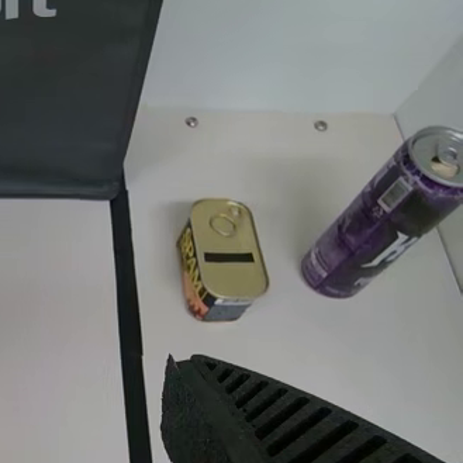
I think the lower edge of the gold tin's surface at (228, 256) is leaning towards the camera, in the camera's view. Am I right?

yes

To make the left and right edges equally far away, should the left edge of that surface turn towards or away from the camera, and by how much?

turn it away from the camera by 20 deg

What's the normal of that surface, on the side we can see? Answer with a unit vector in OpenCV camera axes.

x=0.29, y=-0.57, z=-0.77

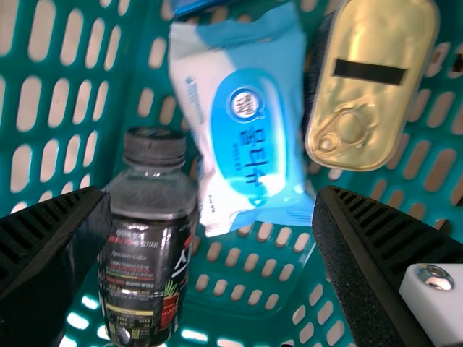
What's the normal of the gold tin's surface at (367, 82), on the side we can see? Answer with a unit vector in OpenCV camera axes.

x=-0.03, y=0.33, z=-0.94

